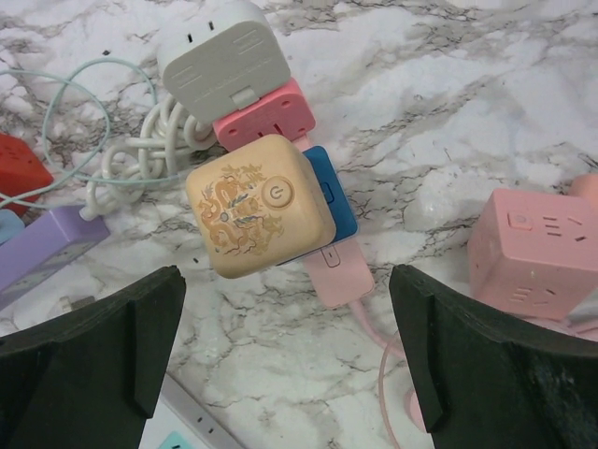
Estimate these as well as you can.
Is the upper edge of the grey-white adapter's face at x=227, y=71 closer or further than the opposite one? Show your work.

Normal (right, down, forward): [0.31, 0.87, -0.39]
Result: closer

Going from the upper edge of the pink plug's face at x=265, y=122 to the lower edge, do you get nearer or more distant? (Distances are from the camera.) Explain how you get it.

Normal (right, down, forward): [0.34, 0.88, -0.33]
Result: more distant

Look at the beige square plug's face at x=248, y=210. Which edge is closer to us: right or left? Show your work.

Normal (right, down, forward): [-0.22, 0.00, -0.98]
Result: the right edge

